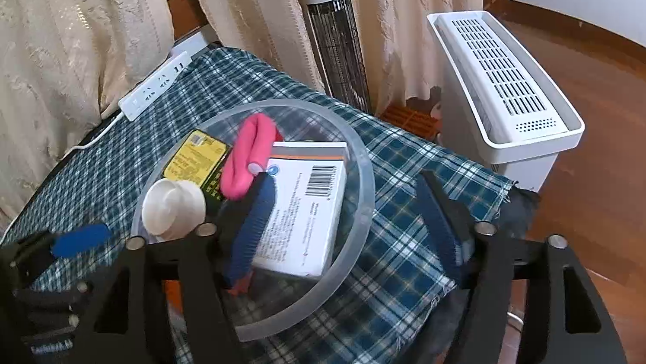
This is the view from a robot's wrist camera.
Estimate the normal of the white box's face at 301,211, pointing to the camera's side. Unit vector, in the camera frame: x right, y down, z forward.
(-0.24, -0.55, -0.80)
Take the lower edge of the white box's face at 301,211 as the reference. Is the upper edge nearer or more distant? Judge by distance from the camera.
more distant
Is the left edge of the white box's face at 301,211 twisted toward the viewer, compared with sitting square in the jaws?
no
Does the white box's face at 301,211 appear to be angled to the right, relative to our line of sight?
no
